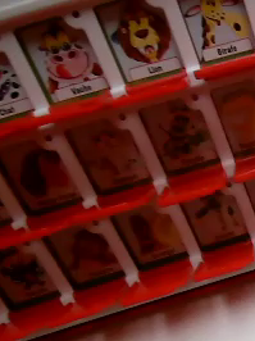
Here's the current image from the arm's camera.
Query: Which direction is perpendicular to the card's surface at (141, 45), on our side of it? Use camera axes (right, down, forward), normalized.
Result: (-0.20, 0.22, -0.96)
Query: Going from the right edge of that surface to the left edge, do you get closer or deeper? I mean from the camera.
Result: deeper
